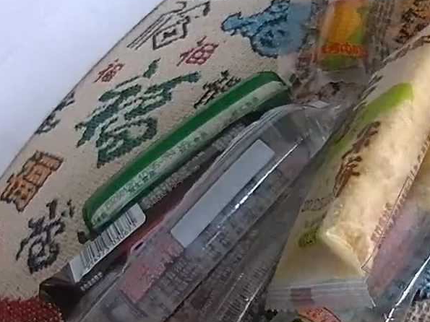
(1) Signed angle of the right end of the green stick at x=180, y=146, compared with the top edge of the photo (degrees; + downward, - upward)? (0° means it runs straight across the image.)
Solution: -37
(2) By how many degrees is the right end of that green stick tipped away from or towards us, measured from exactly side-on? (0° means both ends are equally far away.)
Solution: Away by 5°
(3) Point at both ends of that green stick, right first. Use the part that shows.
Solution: x=282, y=75 and x=83, y=224
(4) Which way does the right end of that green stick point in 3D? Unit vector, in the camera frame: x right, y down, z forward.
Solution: x=0.80, y=-0.59, z=0.12
